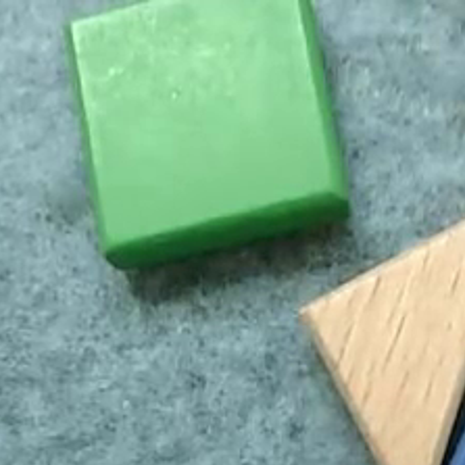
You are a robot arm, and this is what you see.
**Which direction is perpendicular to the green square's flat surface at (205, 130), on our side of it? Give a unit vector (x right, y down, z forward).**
x=-0.18, y=-0.33, z=-0.93

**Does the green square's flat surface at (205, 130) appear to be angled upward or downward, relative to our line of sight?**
upward

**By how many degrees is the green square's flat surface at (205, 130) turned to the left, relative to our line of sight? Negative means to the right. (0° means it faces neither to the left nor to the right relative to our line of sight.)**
13

